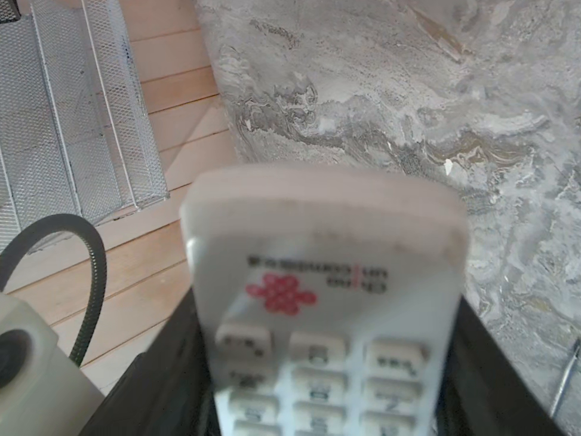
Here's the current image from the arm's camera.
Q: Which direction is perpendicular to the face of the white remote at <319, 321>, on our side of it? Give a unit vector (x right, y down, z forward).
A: [-0.17, 0.62, -0.77]
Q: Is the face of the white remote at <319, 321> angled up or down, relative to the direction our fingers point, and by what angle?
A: 7 deg up
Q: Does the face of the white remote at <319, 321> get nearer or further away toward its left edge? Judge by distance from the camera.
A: further away
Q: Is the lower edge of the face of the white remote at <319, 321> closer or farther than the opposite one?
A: farther
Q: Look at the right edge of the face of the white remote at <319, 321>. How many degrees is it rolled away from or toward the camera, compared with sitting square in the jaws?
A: 8 deg toward the camera
